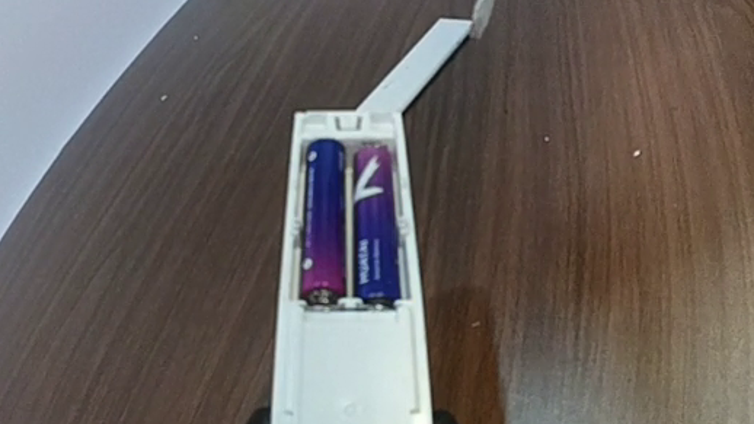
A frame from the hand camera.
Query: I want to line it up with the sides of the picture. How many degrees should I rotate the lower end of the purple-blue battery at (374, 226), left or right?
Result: turn it left by 3 deg
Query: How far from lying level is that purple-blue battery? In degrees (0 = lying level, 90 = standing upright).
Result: 4 deg
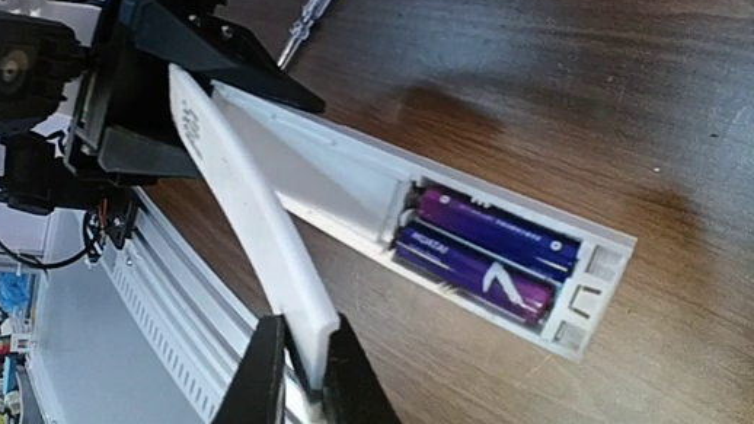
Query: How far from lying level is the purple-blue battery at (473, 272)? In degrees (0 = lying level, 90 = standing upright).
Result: 6 deg
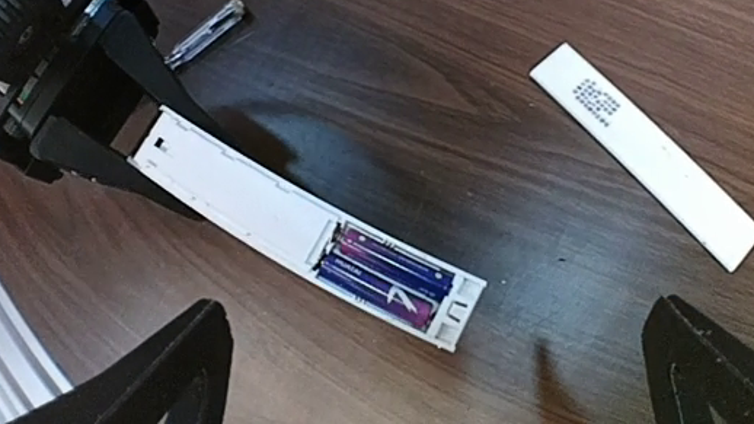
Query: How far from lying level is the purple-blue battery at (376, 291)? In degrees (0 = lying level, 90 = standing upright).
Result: 12 deg
